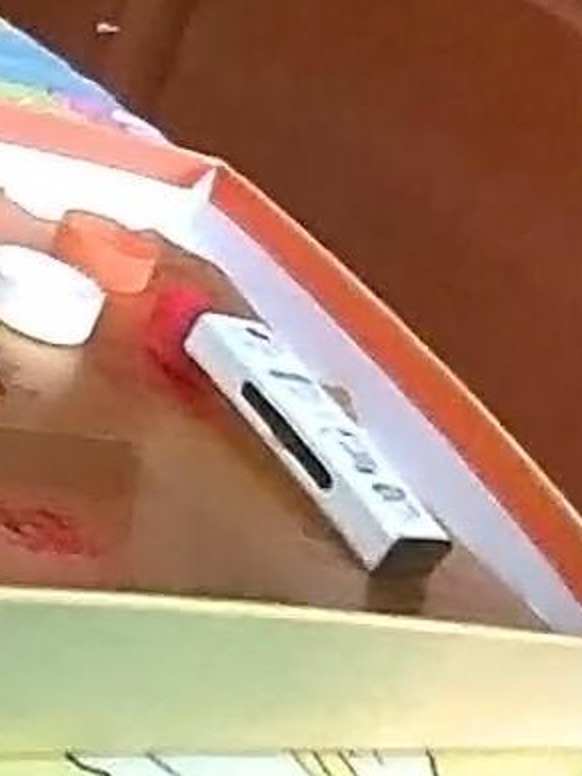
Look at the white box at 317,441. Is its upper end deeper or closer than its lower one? deeper
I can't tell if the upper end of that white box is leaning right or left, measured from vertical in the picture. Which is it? left
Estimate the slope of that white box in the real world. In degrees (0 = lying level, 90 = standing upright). 4°
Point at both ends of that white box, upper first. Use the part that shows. 203,312 and 423,575
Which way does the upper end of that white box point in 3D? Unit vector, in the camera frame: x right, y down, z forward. x=-0.58, y=-0.63, z=0.52
